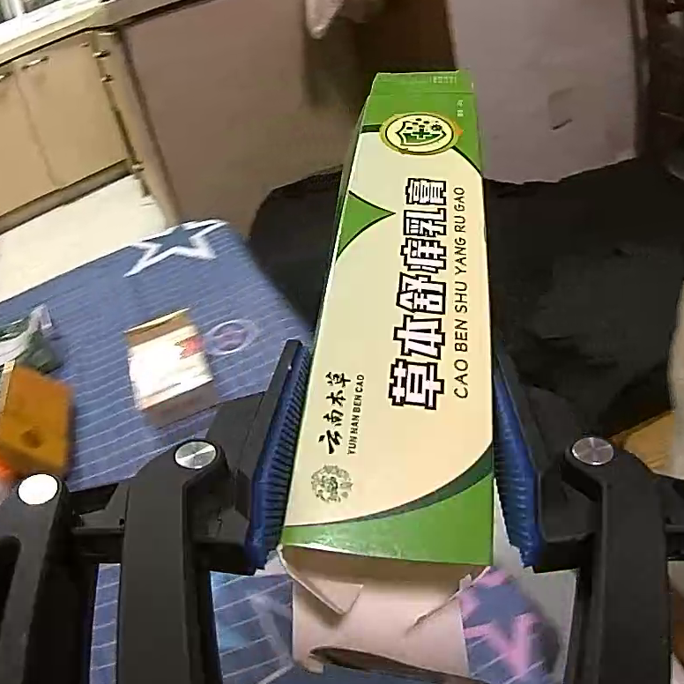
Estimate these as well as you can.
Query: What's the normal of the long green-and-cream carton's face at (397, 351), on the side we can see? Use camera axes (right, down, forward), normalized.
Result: [-0.06, -0.55, -0.83]
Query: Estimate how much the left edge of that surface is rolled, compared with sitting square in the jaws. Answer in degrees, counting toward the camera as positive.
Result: -1
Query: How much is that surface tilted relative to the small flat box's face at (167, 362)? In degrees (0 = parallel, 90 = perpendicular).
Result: 13°
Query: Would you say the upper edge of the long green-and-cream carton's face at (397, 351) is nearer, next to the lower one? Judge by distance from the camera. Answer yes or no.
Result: No
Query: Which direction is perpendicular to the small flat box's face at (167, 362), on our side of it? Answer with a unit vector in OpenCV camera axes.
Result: [-0.20, -0.68, -0.71]
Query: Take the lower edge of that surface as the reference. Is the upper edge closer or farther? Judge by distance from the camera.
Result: Farther
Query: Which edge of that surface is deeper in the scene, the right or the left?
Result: Left
